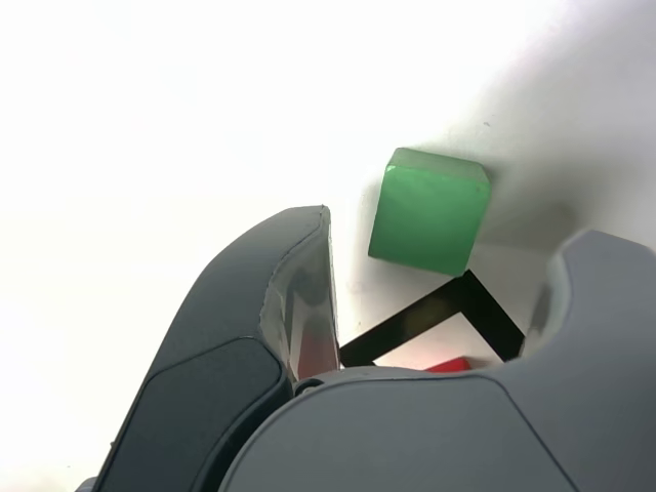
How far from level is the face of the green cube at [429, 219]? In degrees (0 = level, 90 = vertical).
2°
